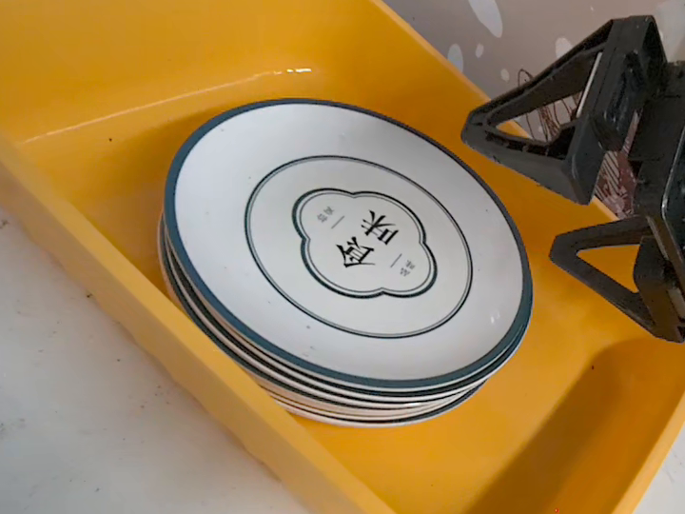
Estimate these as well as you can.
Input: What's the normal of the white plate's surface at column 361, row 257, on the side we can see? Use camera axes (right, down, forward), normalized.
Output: x=0.23, y=-0.66, z=-0.72
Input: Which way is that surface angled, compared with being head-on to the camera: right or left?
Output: Right
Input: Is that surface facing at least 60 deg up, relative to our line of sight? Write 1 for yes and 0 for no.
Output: 0
